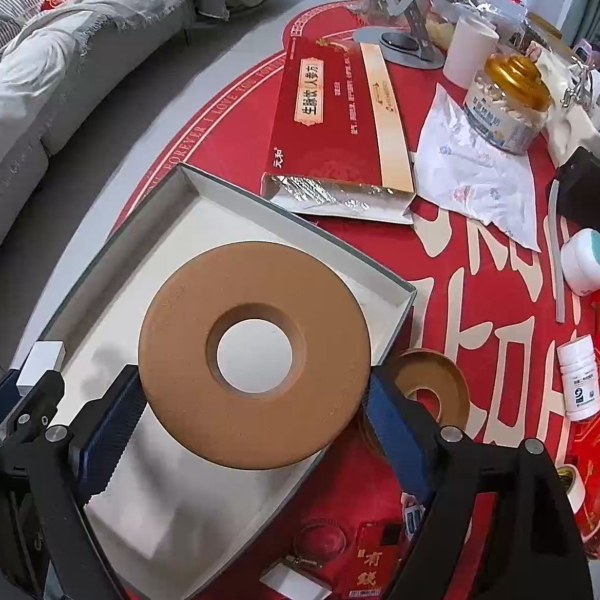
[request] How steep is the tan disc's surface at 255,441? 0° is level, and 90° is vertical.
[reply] 6°
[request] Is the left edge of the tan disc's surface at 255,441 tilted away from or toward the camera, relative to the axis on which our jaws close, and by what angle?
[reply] toward by 1°
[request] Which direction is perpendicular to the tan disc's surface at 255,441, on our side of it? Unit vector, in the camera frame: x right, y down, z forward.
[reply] (0.16, -0.29, -0.94)
